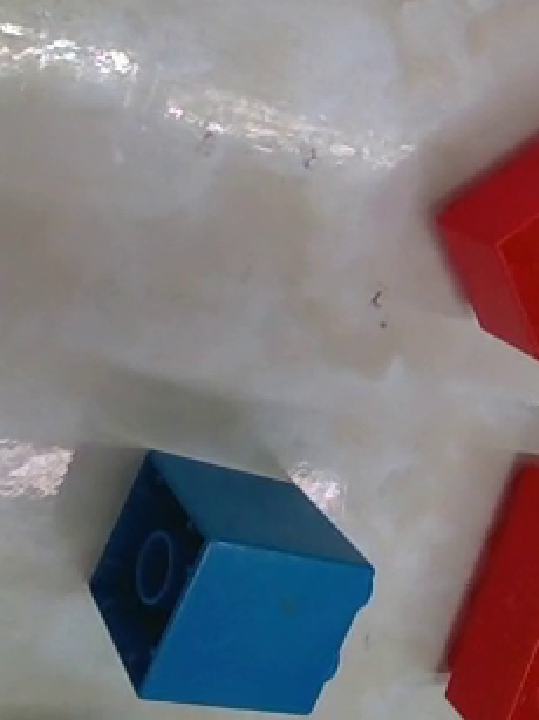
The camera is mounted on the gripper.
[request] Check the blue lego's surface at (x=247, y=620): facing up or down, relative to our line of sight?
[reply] Down
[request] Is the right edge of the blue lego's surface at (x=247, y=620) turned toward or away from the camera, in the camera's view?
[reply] Away from the camera
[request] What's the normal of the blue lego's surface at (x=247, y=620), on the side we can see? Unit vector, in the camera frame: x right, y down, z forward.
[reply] (0.42, 0.40, -0.82)
